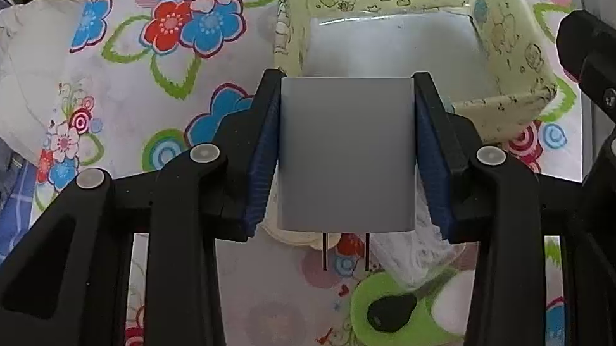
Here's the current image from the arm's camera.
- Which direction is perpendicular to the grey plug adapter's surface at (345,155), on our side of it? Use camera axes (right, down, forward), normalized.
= (-0.13, 0.14, -0.98)
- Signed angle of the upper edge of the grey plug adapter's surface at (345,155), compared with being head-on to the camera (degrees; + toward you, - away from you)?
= 6
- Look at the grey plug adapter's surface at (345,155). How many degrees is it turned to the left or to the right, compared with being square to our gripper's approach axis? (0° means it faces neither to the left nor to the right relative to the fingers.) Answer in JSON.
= {"direction": "left", "degrees": 4}
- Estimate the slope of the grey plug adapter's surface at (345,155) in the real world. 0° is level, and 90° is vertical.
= 21 degrees.
